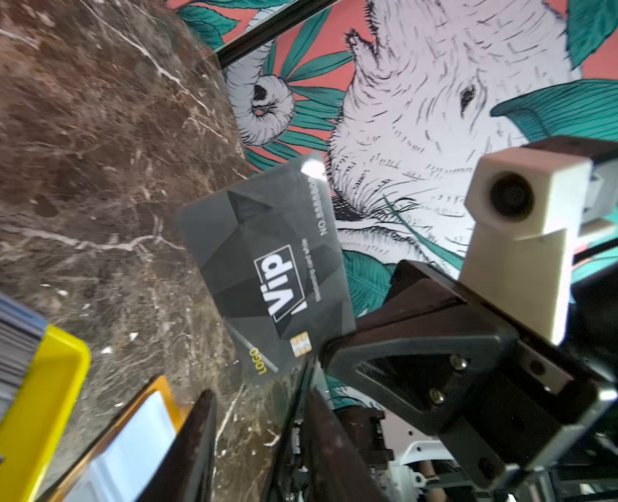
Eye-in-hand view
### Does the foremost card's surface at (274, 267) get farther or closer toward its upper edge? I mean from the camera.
Closer

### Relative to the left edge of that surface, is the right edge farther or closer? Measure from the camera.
Farther

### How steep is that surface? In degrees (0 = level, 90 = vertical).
65°

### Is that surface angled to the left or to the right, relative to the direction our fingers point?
To the right

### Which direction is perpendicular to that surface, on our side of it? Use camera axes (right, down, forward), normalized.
x=0.38, y=0.38, z=-0.84

